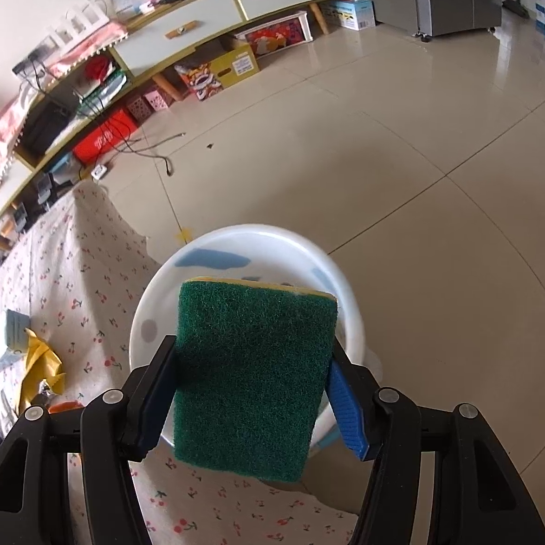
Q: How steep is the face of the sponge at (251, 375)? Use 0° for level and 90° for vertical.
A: 27°.
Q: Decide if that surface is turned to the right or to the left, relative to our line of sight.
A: To the left.
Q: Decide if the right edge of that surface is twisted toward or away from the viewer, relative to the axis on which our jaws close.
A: Toward the viewer.
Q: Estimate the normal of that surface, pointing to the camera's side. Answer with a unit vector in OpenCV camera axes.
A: (-0.07, 0.02, -1.00)
